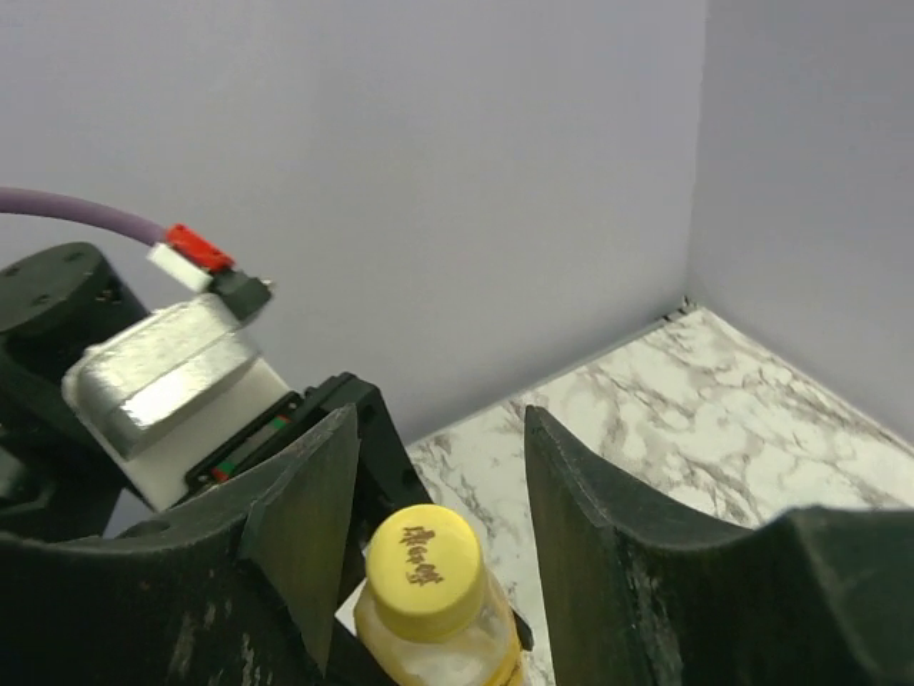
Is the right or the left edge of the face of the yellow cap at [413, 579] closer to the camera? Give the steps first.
Normal (right, down, forward): (-0.13, -0.50, -0.85)
Result: Right.
